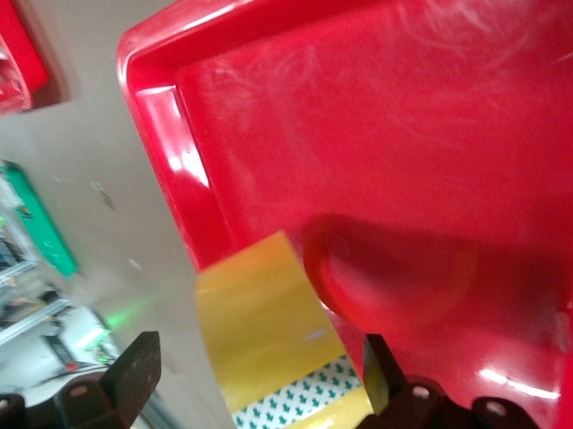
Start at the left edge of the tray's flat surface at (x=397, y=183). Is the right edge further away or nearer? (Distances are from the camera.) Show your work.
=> Normal (right, down, forward): (-0.65, 0.45, -0.62)
Result: nearer
